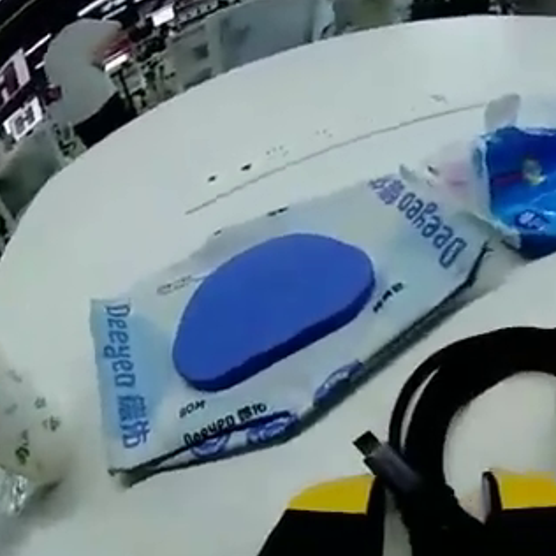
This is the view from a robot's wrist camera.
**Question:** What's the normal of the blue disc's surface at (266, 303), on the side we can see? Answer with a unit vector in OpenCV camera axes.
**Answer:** (-0.34, -0.64, -0.69)

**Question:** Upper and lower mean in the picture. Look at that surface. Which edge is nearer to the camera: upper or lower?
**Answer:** Lower.

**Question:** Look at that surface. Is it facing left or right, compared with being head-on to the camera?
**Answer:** Left.

